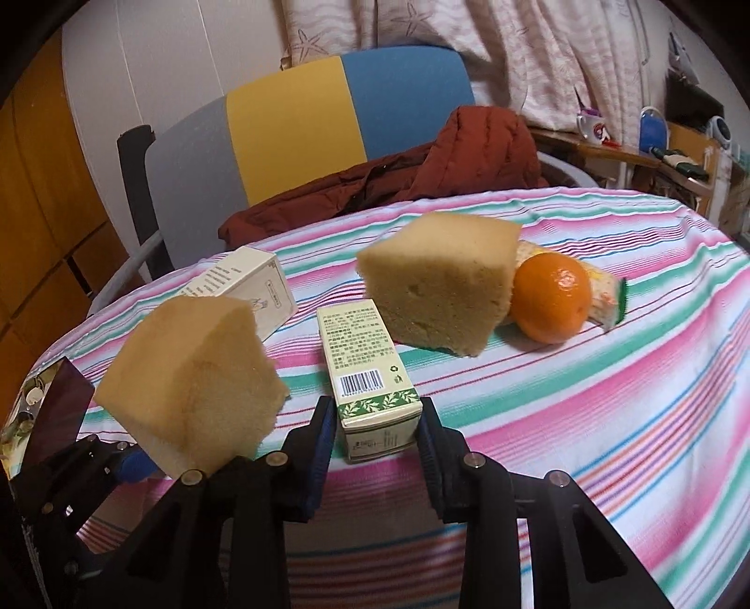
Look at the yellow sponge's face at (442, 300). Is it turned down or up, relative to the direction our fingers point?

Down.

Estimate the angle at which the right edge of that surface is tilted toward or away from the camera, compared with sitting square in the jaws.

Toward by 25°.

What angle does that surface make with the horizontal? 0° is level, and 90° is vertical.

81°.

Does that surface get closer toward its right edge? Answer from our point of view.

Yes.

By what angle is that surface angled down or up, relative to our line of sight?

Down by 31°.

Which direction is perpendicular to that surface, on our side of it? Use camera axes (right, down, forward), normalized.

x=-0.41, y=0.51, z=-0.75

